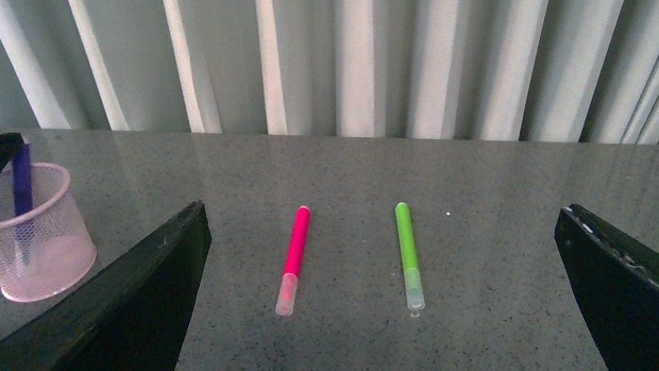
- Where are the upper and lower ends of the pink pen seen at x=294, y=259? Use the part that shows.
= x=305, y=206 and x=283, y=315
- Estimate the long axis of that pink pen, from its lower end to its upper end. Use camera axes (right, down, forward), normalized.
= x=0.09, y=-0.63, z=0.77
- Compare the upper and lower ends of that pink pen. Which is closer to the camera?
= Lower.
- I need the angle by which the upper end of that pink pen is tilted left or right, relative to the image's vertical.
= Right by 11°.
